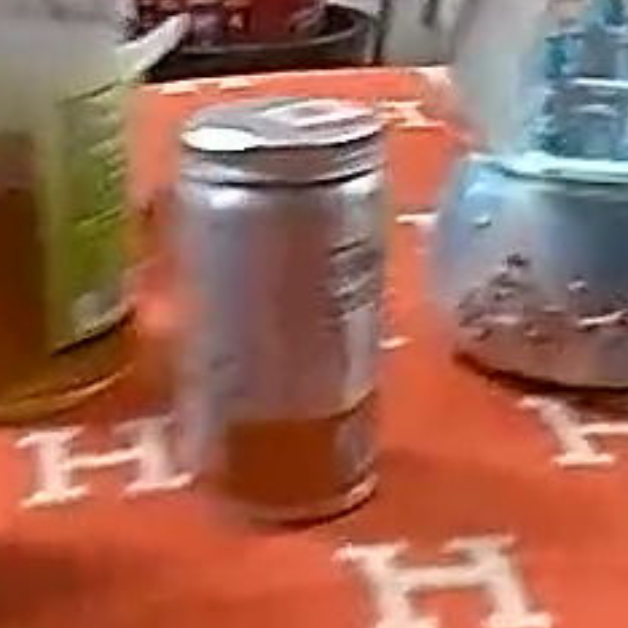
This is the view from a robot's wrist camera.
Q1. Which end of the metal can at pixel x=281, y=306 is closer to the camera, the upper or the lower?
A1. The upper end.

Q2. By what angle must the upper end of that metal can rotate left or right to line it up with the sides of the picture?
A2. Turn it left by 1°.

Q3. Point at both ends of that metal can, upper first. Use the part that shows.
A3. x=287, y=94 and x=279, y=521

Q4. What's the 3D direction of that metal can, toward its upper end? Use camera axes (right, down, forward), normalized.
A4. [0.01, -0.94, -0.33]

